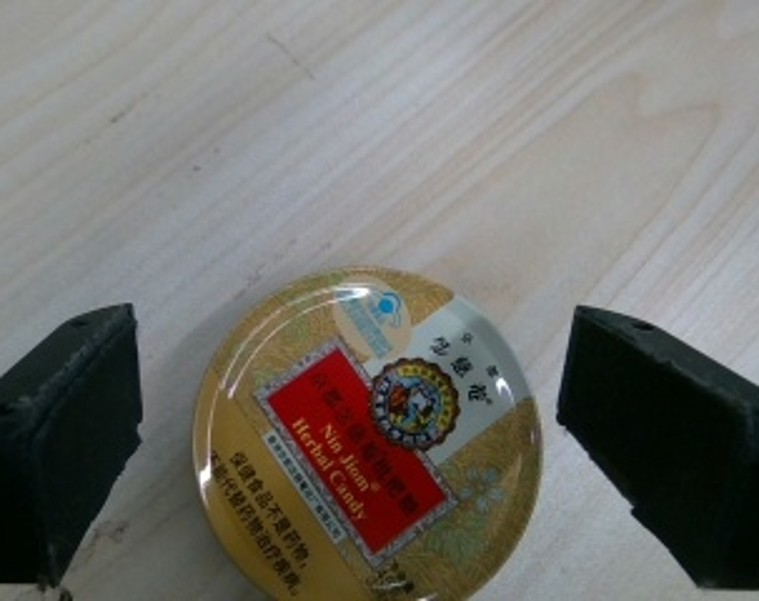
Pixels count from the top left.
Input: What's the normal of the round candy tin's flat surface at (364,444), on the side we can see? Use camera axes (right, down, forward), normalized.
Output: [0.16, -0.19, -0.97]
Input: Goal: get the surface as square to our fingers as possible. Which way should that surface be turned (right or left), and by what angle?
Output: Turn it left by 2 degrees
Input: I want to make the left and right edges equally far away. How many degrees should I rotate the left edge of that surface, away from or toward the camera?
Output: Turn it away from the camera by 8 degrees
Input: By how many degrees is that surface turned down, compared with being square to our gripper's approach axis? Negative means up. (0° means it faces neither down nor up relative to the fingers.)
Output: -29
